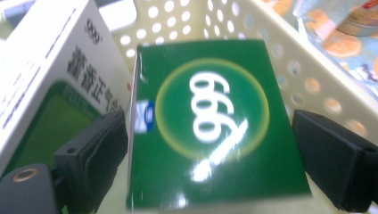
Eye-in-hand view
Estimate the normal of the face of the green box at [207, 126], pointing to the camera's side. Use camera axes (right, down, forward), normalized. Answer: (0.02, -0.37, -0.93)
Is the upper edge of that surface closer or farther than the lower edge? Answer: farther
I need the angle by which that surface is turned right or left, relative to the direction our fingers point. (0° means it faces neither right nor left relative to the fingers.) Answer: 2° right
